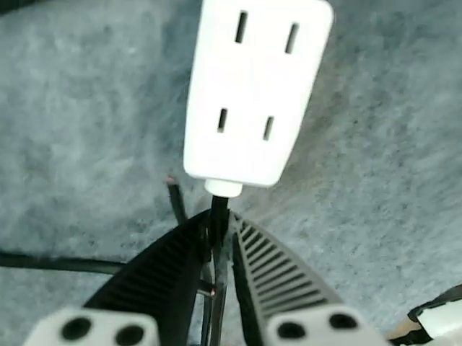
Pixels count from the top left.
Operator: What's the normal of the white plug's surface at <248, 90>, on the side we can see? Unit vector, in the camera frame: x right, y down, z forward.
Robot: (0.12, 0.48, -0.87)
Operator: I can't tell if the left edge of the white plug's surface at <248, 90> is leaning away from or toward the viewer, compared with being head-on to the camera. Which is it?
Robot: Toward.
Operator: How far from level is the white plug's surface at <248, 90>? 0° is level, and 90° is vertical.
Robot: 7 deg.
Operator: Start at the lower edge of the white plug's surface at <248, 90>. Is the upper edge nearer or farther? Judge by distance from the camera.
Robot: Nearer.
